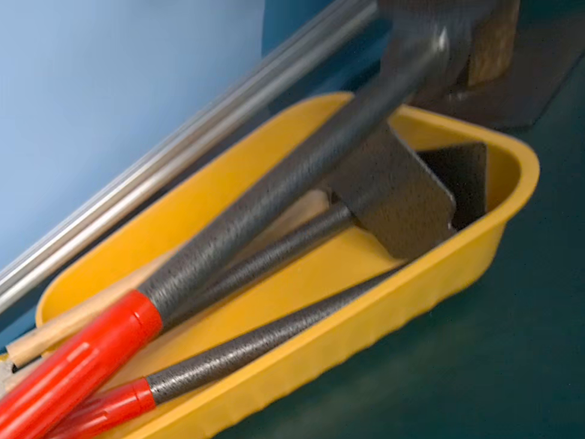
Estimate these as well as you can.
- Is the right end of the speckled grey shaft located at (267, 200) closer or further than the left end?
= Further.
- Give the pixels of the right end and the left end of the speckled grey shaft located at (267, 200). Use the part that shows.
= (446, 42) and (149, 303)
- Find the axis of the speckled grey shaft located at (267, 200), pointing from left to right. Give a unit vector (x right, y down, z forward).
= (0.60, -0.50, 0.62)
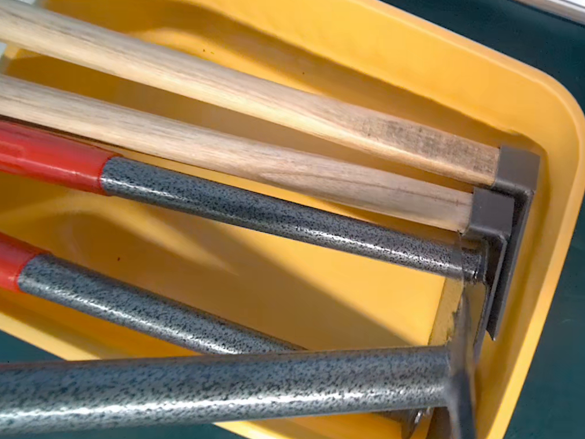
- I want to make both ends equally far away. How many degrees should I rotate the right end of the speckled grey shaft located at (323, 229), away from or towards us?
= Turn it 8 deg away from us.
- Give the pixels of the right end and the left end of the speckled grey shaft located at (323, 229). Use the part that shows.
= (485, 270) and (102, 171)
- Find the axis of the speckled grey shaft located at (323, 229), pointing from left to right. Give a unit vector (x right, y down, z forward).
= (0.96, 0.22, -0.18)
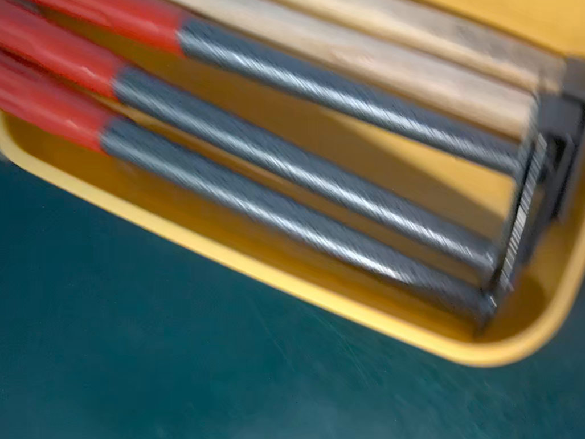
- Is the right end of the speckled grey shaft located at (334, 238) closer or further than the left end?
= Closer.
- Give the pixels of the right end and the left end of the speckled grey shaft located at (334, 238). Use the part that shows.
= (487, 308) and (102, 131)
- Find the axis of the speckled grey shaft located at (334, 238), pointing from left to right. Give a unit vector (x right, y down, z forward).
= (0.84, 0.37, -0.40)
